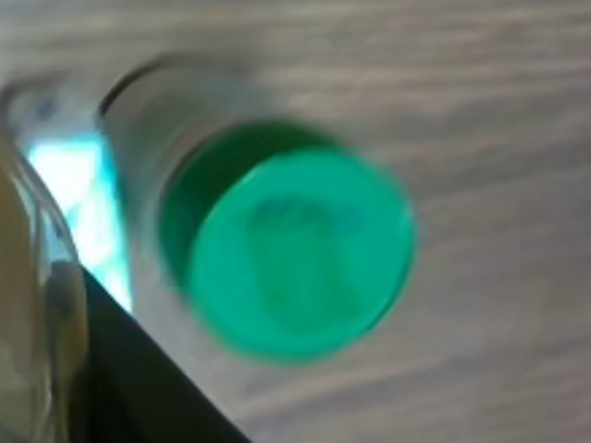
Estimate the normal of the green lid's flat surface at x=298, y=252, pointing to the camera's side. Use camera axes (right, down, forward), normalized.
[0.47, 0.43, -0.77]
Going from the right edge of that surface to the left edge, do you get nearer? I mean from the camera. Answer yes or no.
yes
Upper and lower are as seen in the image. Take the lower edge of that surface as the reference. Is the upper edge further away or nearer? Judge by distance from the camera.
nearer
